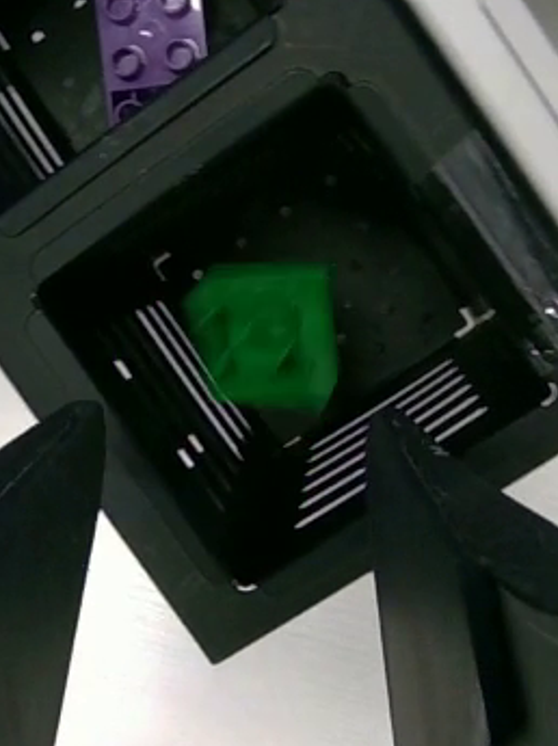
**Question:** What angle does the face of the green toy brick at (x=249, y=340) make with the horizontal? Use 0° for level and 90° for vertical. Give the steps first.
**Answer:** Normal (right, down, forward): (-0.11, 0.08, -0.99)
Up: (-0.09, 0.18, -0.98)
Result: 6°.

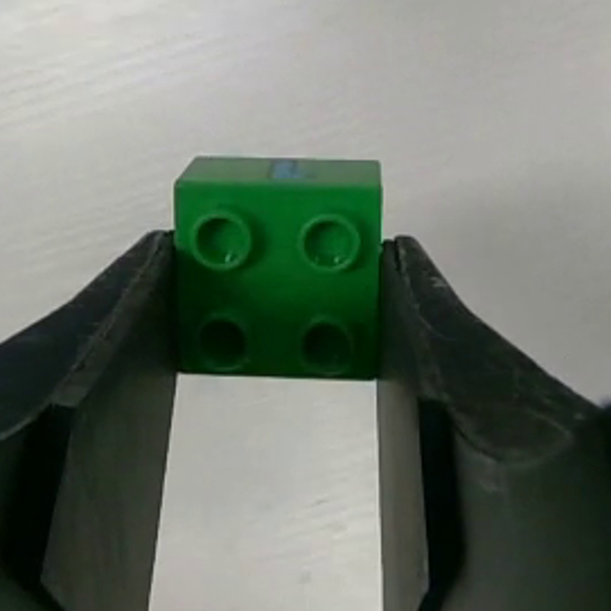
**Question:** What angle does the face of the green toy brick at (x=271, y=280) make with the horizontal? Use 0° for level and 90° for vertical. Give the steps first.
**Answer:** Normal (right, down, forward): (-0.07, 0.29, -0.95)
Up: (-0.13, 0.25, -0.96)
Result: 4°.

